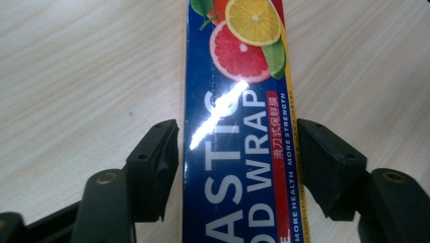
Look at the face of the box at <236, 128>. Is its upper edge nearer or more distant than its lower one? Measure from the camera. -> more distant
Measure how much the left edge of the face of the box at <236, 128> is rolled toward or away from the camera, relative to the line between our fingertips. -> toward by 8 deg
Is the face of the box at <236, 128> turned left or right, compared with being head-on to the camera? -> right
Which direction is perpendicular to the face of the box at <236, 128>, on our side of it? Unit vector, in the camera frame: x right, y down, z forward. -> (0.13, -0.27, -0.95)
